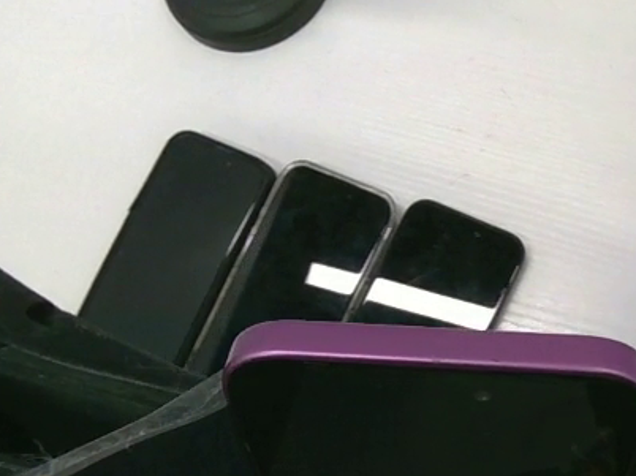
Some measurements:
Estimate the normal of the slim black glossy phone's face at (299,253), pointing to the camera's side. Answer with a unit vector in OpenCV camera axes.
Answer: (-0.34, -0.26, -0.90)
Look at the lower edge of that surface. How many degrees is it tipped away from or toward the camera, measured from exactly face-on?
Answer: 15° toward
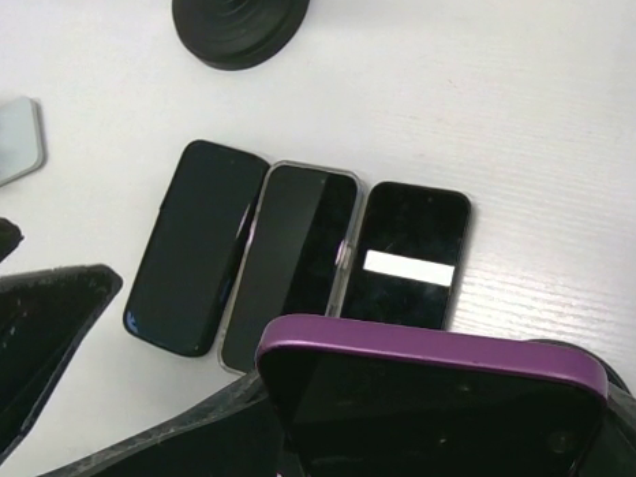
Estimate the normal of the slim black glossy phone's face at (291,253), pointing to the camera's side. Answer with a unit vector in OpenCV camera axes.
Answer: (-0.45, -0.23, -0.86)
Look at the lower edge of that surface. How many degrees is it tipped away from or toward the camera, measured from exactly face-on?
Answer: 14° toward
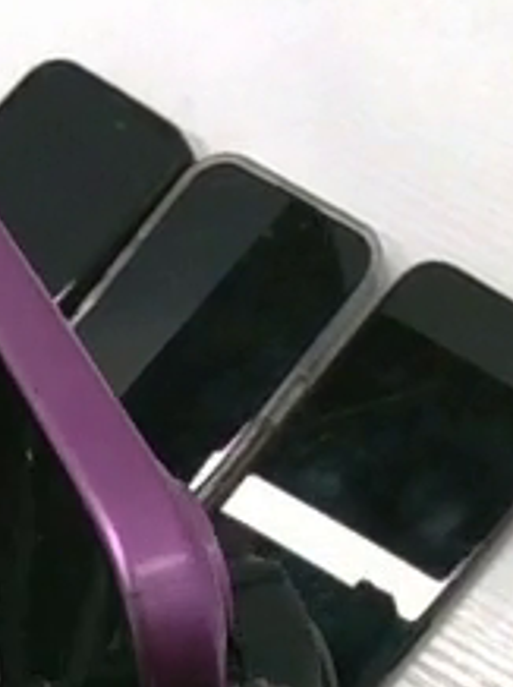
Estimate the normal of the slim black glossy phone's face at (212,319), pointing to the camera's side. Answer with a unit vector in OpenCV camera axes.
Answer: (-0.25, -0.42, -0.87)
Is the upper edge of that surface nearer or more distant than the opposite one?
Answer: More distant
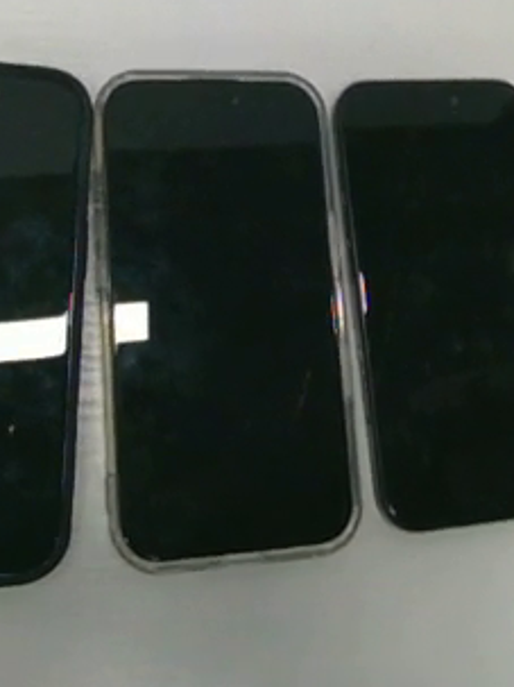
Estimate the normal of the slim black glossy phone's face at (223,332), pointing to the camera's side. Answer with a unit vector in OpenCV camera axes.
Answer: (0.21, -0.11, -0.97)
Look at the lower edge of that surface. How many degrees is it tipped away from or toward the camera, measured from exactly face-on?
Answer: 7° toward
